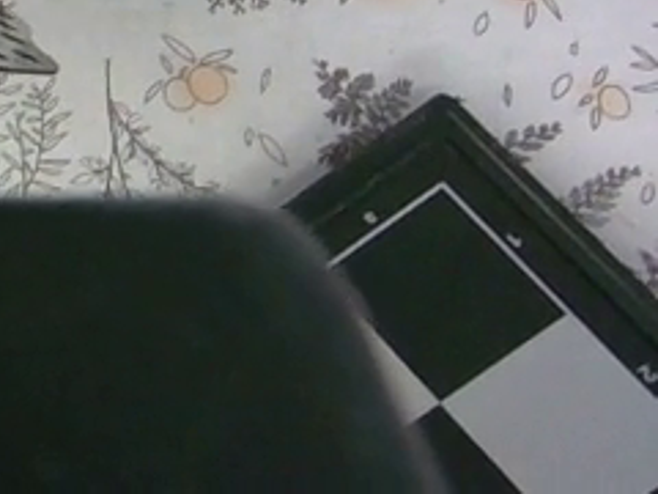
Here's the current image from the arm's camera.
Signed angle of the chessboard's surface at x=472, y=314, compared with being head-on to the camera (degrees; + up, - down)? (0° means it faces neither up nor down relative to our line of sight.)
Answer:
-8
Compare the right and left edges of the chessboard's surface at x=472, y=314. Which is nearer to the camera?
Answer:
left
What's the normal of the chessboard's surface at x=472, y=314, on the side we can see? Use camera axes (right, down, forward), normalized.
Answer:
[0.32, 0.10, -0.94]
